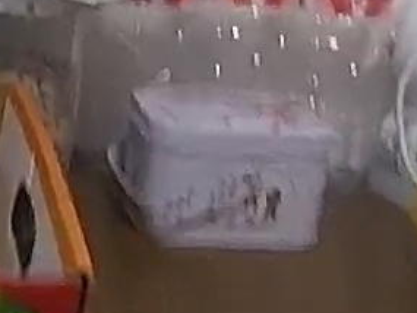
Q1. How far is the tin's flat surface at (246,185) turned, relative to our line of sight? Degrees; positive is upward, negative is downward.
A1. -19

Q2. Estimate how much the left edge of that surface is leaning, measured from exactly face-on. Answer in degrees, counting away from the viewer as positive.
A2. -20

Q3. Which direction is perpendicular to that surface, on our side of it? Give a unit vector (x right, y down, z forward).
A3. (0.29, 0.28, -0.91)

